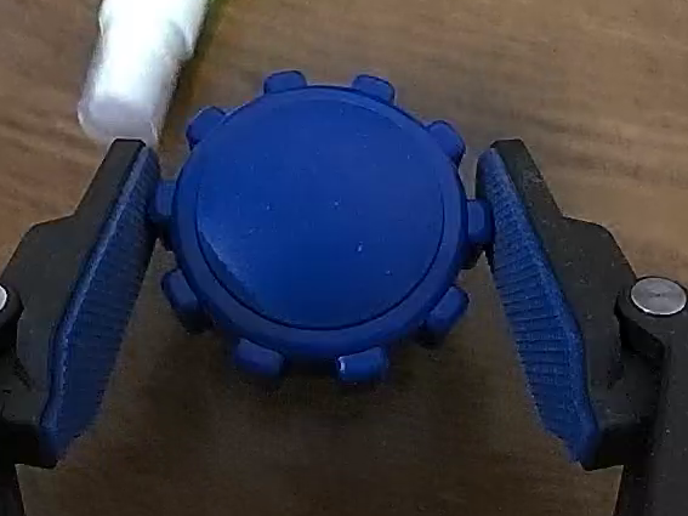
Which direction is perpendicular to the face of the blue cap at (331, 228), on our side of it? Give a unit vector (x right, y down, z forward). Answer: [0.04, -0.27, -0.96]
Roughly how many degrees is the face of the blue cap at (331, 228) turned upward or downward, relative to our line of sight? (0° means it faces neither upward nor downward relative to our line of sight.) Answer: 18 degrees up.
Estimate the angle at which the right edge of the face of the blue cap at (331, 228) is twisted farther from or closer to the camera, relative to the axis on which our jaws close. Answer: 1 degree farther.
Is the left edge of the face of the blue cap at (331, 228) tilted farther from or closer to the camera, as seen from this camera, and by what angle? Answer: 2 degrees closer.
